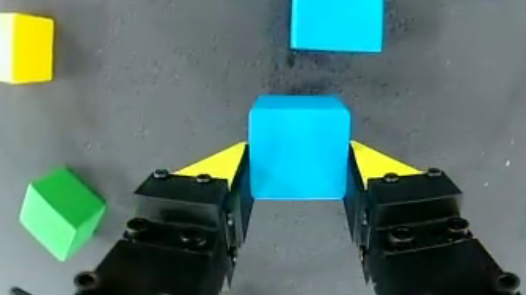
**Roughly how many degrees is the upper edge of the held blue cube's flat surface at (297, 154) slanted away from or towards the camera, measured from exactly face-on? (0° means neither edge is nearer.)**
21° towards the camera

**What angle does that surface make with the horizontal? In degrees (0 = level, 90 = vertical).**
4°

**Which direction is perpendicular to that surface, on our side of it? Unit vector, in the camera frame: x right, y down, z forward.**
(-0.14, 0.33, -0.93)

